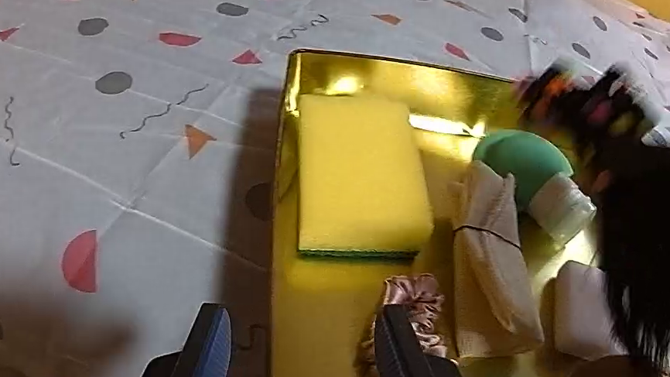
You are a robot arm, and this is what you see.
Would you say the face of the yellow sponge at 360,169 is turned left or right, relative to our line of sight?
Right.

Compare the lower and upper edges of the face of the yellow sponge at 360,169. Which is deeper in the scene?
Upper.

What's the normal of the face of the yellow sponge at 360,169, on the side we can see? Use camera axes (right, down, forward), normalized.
(0.18, -0.59, -0.79)

